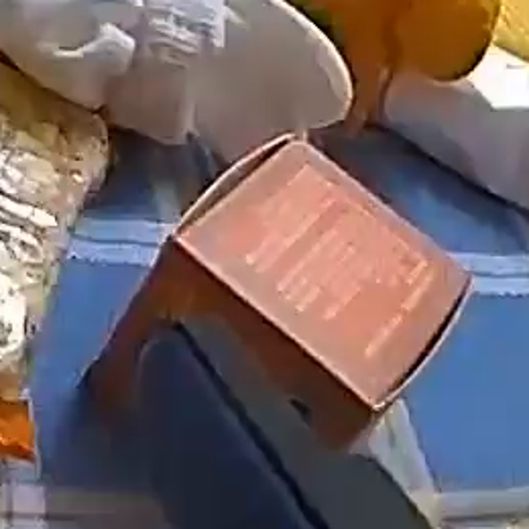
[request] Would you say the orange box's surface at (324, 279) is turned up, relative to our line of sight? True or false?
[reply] True
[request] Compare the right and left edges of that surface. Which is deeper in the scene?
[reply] Right
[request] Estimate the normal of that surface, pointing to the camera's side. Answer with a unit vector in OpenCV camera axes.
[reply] (0.40, -0.63, -0.67)
